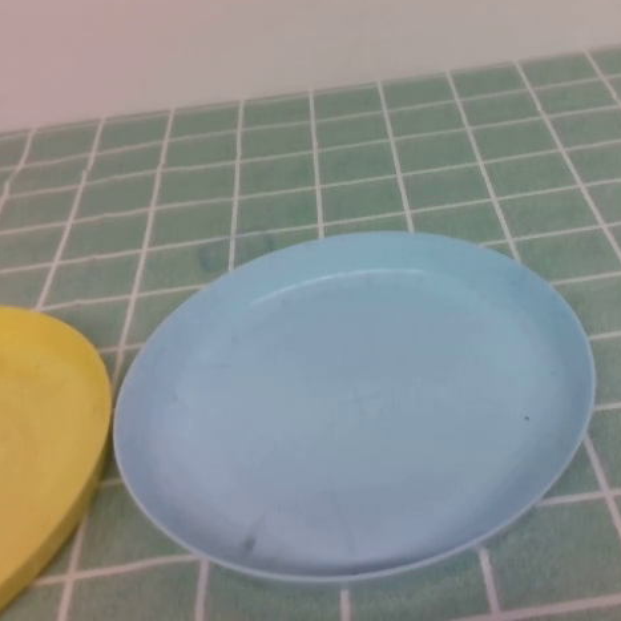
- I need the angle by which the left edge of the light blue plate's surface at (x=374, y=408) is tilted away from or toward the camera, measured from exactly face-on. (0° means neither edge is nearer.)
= away by 7°
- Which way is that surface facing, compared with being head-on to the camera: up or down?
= up
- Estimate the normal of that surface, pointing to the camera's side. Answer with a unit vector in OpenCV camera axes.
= x=-0.15, y=-0.72, z=-0.68
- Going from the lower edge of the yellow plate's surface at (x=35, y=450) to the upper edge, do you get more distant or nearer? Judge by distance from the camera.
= more distant
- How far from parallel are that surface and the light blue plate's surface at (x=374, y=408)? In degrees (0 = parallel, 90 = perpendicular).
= 2°
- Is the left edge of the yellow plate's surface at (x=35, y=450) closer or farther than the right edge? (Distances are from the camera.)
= farther
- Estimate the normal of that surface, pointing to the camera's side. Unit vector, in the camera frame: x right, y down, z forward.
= x=-0.19, y=-0.71, z=-0.68
